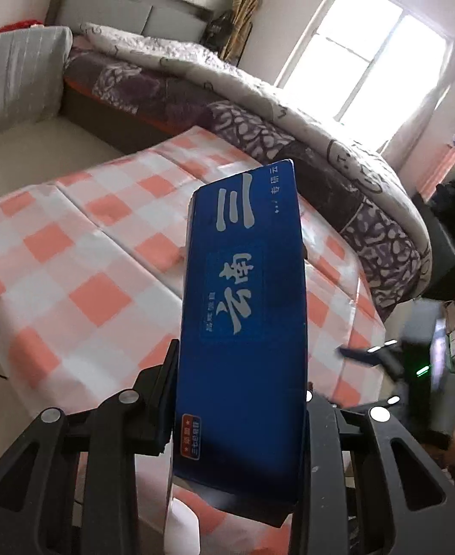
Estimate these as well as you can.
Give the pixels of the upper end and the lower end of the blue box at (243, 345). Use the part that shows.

(239, 160) and (237, 526)

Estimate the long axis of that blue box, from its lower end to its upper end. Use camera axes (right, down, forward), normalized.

(0.00, -0.95, 0.32)

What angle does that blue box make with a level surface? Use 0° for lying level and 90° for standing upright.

19 deg

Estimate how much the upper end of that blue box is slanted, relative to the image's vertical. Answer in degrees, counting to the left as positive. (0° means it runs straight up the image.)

0

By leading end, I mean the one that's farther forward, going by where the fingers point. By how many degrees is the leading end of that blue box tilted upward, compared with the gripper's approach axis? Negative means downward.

57

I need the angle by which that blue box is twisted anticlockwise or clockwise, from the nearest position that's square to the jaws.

clockwise by 1 deg

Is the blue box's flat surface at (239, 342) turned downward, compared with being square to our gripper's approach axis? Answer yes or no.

no

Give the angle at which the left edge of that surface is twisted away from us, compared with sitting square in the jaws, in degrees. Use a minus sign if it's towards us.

25

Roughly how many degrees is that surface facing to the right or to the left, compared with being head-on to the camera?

left by 19 deg

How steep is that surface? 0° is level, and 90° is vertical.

49 deg

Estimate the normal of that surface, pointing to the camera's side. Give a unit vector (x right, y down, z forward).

(-0.36, -0.30, -0.88)

